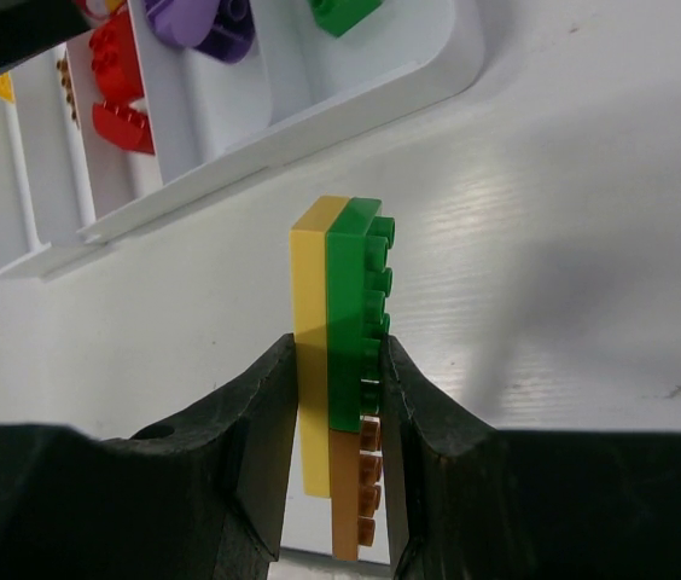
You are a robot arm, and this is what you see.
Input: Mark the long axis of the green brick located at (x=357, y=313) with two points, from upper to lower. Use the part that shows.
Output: (x=361, y=198) and (x=352, y=432)
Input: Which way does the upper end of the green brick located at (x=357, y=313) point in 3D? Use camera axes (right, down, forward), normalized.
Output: [0.02, -0.93, -0.36]
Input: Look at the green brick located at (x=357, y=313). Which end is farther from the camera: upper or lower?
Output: lower
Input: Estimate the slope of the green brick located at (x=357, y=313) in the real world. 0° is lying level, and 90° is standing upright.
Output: 11 degrees
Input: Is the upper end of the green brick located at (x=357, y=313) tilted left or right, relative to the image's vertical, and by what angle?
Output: 2 degrees right
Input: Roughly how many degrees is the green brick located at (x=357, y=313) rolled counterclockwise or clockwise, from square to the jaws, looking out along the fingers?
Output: 3 degrees clockwise
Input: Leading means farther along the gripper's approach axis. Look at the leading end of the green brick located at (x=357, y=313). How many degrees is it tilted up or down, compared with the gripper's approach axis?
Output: 60 degrees up
